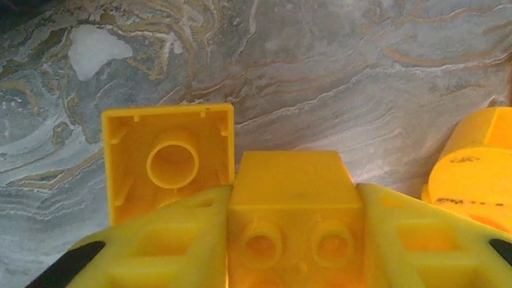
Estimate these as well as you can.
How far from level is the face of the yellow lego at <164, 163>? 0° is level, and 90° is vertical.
6 degrees
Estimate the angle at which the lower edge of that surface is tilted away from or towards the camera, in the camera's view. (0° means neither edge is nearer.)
21 degrees away from the camera
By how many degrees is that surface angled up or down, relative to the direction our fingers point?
18 degrees up
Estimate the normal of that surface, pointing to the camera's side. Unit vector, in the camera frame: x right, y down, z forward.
x=0.09, y=0.32, z=-0.94
